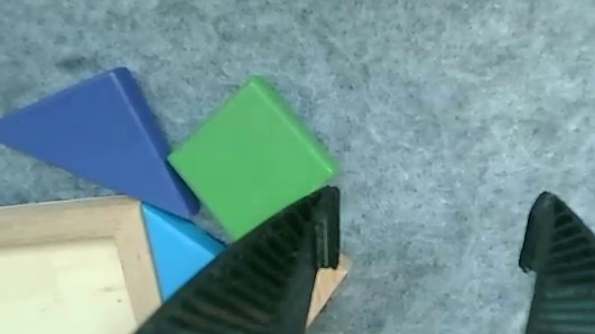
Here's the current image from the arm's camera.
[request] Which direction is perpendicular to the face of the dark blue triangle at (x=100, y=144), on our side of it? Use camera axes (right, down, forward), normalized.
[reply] x=-0.20, y=0.33, z=-0.92
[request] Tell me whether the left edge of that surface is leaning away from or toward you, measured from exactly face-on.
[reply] away
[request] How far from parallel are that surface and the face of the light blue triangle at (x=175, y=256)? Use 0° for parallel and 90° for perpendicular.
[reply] 0 degrees
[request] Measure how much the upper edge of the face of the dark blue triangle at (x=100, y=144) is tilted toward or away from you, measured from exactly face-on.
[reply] toward by 19 degrees
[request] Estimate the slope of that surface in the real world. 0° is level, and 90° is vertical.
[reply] 1 degree
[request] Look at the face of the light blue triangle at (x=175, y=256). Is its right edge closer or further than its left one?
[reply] closer
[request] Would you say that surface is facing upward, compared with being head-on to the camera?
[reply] nope
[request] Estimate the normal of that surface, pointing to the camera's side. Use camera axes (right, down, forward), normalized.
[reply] x=-0.20, y=0.33, z=-0.92
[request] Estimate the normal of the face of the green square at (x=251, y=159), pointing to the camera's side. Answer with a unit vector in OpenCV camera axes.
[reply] x=-0.28, y=0.16, z=-0.95
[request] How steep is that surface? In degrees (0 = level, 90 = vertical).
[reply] 10 degrees
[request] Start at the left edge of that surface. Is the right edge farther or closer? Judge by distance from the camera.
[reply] closer
